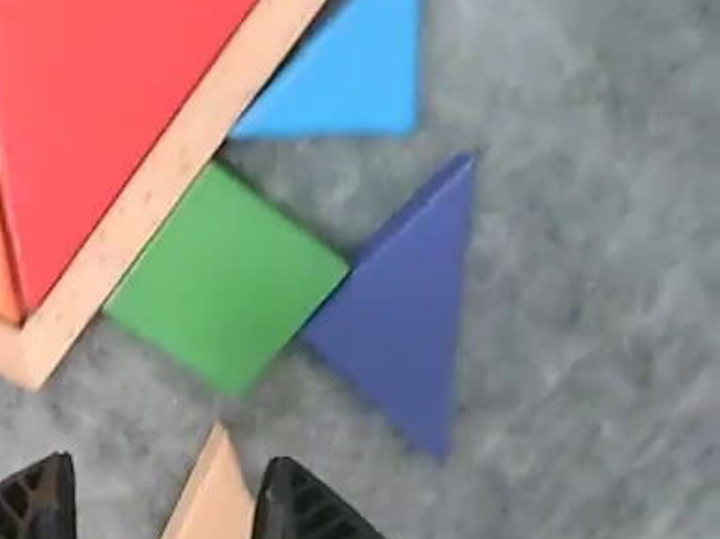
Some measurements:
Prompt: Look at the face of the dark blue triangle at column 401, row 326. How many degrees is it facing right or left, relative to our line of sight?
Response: Right by 28 degrees

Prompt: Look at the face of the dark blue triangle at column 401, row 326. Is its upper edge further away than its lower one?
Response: No

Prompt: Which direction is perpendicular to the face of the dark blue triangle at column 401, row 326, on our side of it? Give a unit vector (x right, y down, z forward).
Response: [0.40, 0.28, -0.87]

